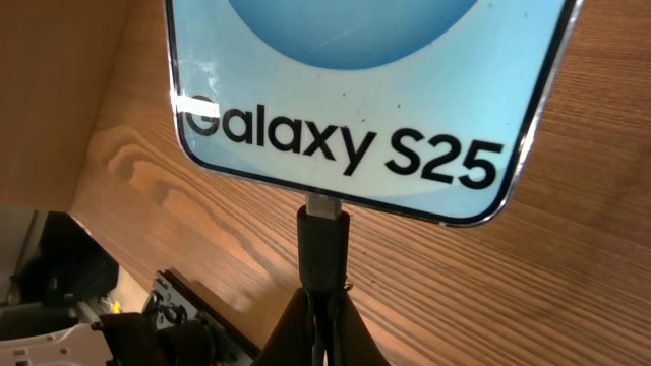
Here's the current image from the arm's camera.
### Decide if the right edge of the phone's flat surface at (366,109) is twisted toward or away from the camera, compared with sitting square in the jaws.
Toward

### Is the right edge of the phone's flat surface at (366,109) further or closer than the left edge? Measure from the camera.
Closer

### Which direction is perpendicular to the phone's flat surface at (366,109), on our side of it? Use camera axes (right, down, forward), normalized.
x=-0.33, y=0.31, z=-0.89

